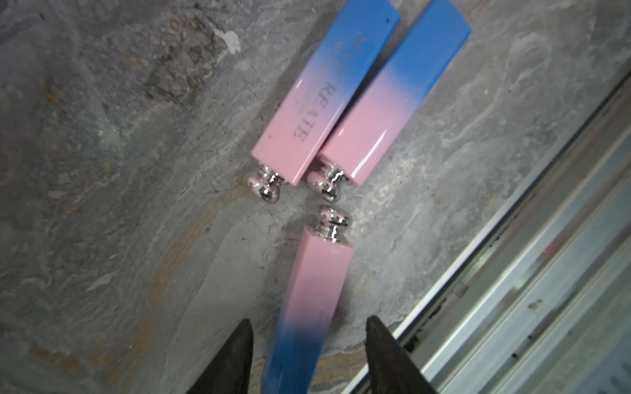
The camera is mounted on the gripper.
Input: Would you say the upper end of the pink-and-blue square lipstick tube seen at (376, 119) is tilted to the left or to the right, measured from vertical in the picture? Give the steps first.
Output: Ends: upper (461, 11); lower (318, 193)
Result: to the right
